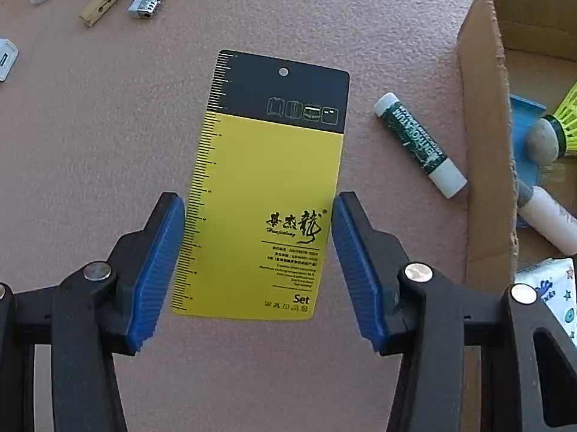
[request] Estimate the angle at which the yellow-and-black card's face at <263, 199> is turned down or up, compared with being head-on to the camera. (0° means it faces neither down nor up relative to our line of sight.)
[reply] 4° down
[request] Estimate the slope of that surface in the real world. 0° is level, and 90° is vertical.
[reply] 18°
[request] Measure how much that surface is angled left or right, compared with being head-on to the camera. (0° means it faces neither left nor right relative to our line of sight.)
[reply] 1° right
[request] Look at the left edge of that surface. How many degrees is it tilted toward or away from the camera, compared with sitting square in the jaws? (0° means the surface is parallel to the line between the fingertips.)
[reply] 1° away from the camera
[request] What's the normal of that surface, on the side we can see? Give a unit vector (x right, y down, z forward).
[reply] (0.08, 0.12, -0.99)
